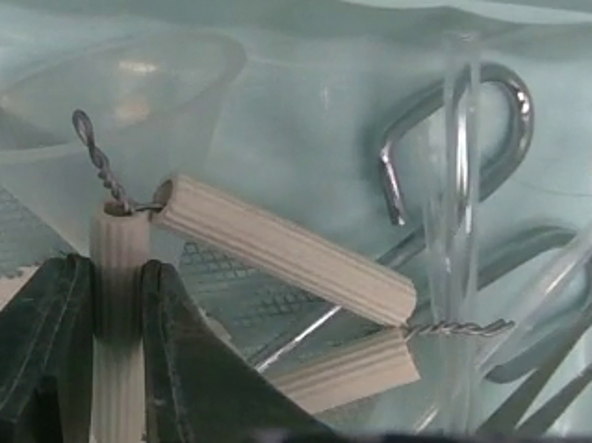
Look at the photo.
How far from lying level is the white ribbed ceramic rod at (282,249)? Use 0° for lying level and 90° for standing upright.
14°
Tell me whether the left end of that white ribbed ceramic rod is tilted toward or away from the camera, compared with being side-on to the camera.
Toward the camera
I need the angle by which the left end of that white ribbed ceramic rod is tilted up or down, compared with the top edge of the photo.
24° up
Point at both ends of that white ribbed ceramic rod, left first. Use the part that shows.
(157,193) and (413,308)
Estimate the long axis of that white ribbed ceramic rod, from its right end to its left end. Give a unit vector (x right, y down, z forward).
(-0.76, -0.36, -0.55)
